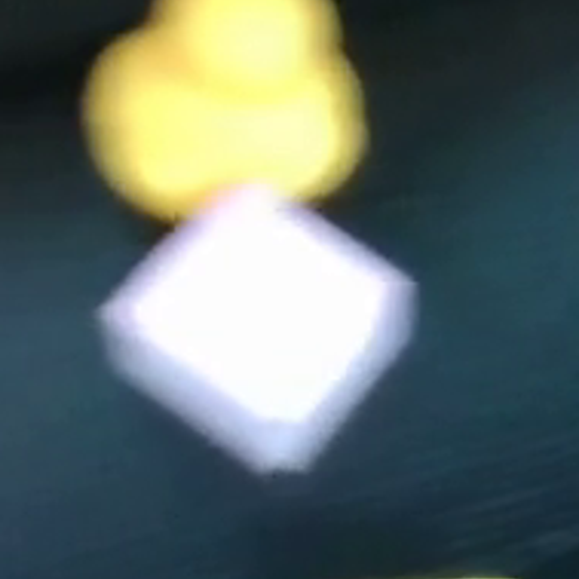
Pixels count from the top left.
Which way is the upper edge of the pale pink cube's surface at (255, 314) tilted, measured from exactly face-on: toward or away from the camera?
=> Away.
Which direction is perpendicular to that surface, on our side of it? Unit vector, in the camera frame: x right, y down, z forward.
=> (-0.02, -0.37, -0.93)
